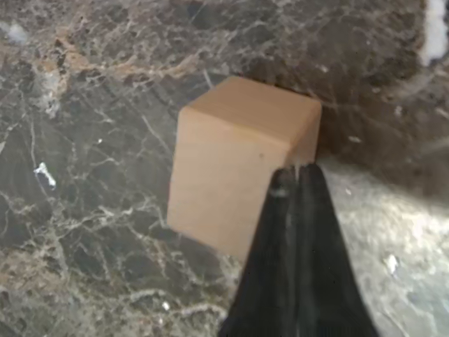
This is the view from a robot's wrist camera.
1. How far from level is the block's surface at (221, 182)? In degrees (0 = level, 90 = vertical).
4°
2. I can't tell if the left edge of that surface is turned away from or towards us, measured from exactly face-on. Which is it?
Away from us
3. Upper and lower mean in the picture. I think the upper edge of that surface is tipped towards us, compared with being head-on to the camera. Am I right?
Yep
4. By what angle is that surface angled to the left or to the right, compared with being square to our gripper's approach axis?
To the left by 25°
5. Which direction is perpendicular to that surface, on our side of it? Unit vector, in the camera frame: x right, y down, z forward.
x=-0.51, y=0.38, z=-0.77
